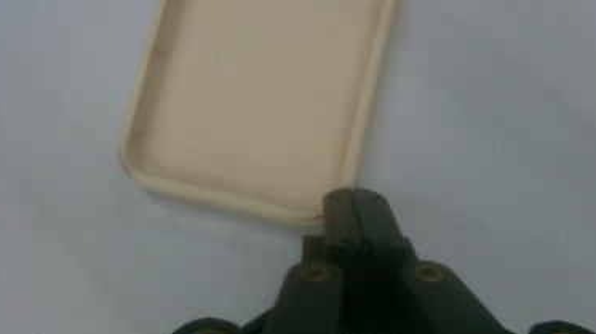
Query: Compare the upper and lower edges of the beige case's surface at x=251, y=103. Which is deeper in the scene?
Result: Upper.
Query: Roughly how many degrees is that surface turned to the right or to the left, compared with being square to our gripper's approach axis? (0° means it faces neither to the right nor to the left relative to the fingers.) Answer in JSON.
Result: {"direction": "left", "degrees": 6}
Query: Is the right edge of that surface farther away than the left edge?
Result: No.
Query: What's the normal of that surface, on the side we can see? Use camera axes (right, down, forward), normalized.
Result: (-0.16, -0.15, -0.98)
